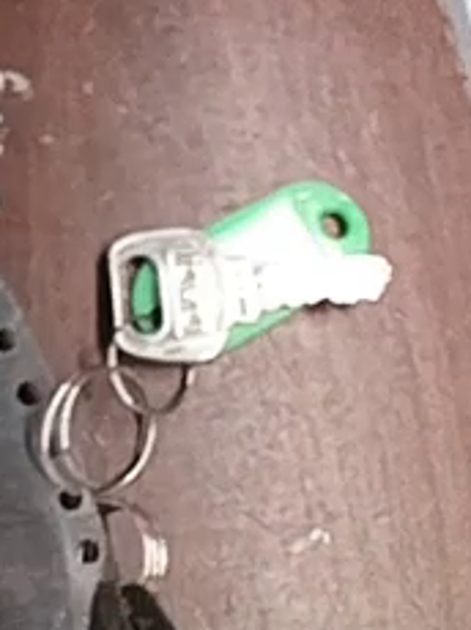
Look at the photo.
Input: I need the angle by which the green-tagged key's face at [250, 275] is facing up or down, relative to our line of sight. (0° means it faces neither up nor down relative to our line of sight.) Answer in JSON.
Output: {"direction": "up", "degrees": 16}
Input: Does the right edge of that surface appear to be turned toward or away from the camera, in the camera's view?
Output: Away
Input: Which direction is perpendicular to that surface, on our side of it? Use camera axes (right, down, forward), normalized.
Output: (0.30, -0.23, -0.93)
